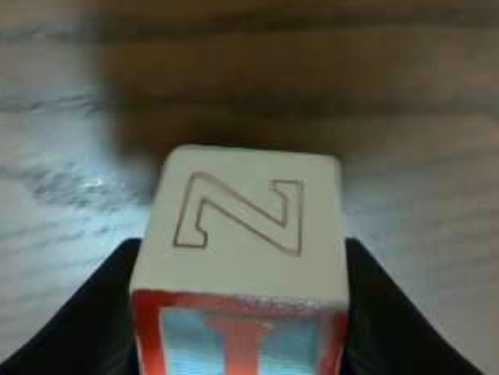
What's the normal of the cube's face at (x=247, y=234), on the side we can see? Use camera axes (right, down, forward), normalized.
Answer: x=0.05, y=-0.74, z=-0.68
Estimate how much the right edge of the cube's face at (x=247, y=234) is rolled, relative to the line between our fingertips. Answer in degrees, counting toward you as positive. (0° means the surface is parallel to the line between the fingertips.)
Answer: -1
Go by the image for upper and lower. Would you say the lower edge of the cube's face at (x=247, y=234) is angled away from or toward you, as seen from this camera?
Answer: Toward
